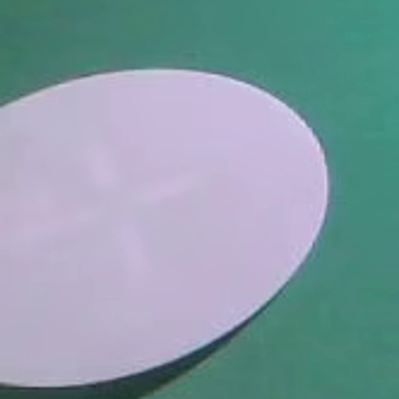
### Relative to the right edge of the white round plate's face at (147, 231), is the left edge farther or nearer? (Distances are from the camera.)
Farther.

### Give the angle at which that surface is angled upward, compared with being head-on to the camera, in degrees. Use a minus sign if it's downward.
41

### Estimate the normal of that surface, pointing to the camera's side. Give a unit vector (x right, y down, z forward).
(-0.17, -0.66, -0.73)

